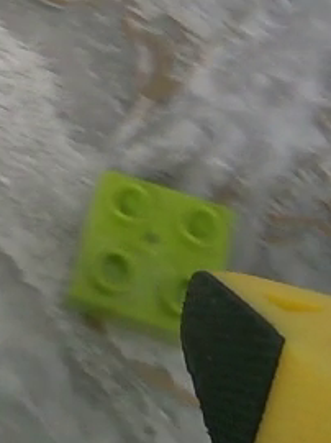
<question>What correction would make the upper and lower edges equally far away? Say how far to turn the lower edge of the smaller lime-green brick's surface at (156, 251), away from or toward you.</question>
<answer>turn it 5 degrees away from me</answer>
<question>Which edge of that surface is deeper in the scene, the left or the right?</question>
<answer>right</answer>
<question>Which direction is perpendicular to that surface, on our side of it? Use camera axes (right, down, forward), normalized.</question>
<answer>x=0.23, y=-0.14, z=-0.96</answer>
